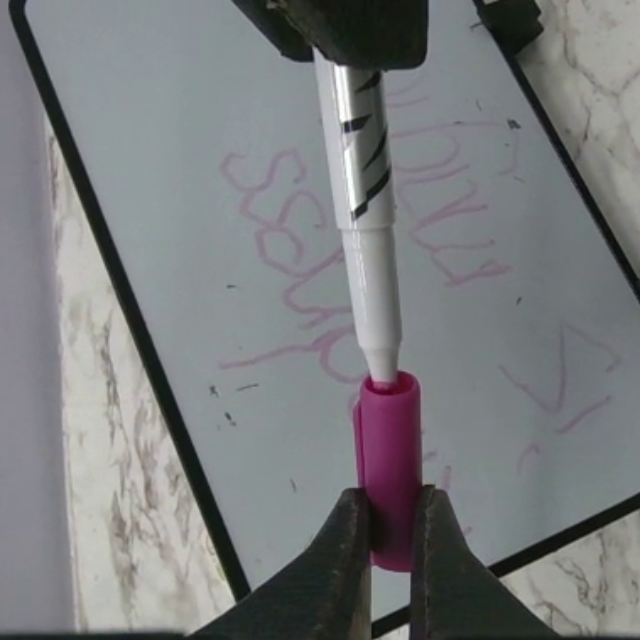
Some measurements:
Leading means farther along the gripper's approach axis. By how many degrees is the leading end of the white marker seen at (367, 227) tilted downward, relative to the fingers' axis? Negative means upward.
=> -66
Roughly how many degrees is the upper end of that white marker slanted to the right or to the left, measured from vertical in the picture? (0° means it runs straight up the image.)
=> 7 degrees to the left
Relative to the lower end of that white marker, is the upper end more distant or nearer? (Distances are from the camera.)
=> nearer
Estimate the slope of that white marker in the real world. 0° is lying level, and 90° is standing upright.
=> 20 degrees
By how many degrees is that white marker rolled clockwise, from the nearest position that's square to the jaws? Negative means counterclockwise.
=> -5
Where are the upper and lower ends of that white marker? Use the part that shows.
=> (346, 52) and (385, 384)
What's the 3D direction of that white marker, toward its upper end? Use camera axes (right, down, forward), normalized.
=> (-0.14, -0.94, -0.31)
